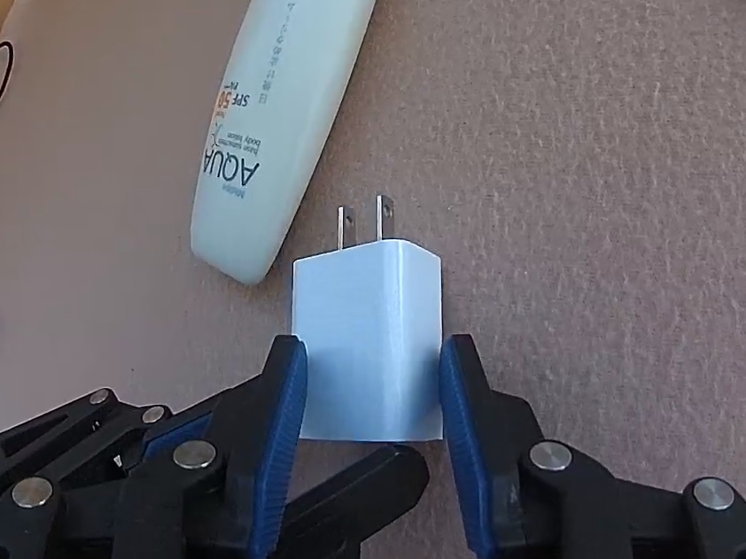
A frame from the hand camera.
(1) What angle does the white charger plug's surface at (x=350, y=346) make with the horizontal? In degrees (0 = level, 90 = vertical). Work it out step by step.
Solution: Normal (right, down, forward): [-0.54, -0.09, -0.84]
Up: [-0.54, -0.10, -0.84]
Result: 0°
